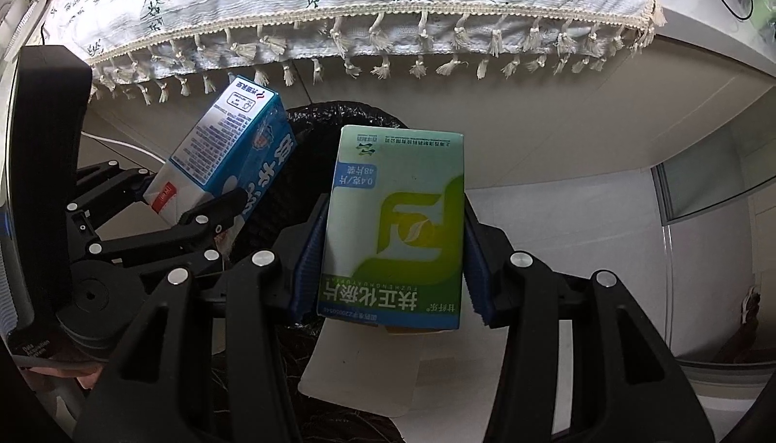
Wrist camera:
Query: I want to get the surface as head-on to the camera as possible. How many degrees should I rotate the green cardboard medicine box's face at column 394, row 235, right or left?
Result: Turn it right by 3 deg.
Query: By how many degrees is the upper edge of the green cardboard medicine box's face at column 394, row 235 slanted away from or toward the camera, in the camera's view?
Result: Away by 8 deg.
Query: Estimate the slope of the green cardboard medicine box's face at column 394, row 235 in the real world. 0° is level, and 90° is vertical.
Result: 5 deg.
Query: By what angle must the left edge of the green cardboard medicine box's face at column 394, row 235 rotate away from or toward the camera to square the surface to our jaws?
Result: Turn it toward the camera by 3 deg.
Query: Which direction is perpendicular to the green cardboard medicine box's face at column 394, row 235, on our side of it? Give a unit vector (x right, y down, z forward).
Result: (-0.07, -0.18, -0.98)
